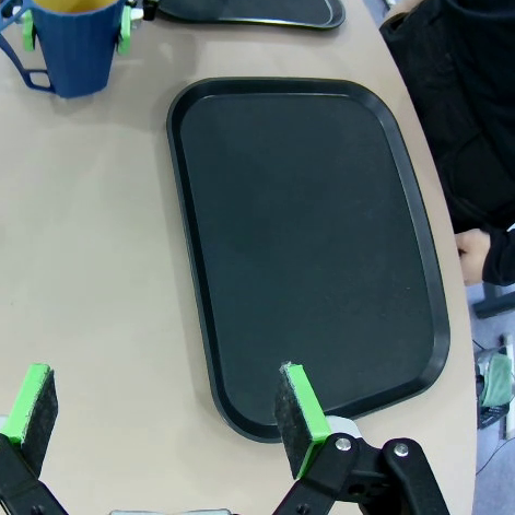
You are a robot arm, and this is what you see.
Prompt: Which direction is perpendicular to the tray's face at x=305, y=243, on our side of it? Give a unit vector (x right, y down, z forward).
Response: [0.31, -0.20, -0.93]

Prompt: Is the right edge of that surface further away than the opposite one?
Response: yes

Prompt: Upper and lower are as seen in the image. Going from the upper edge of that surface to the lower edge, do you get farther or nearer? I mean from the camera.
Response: nearer

